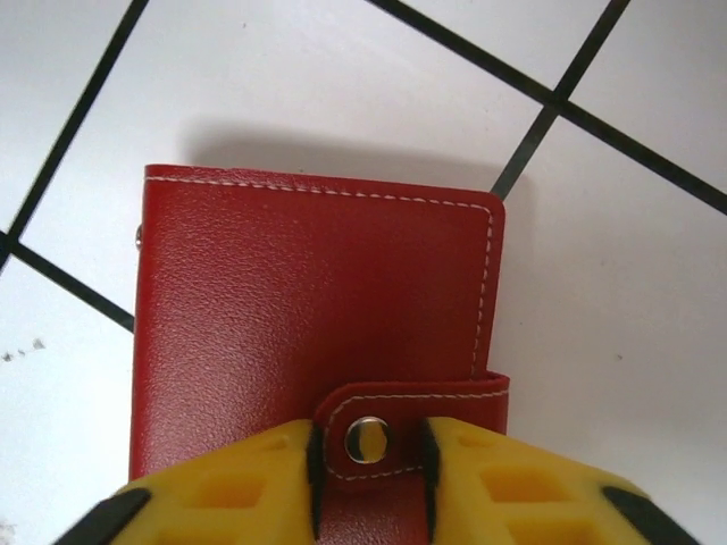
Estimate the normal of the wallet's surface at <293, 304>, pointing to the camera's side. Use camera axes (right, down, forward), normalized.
x=0.00, y=0.06, z=-1.00
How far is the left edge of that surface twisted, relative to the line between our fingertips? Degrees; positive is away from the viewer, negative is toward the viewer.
-1
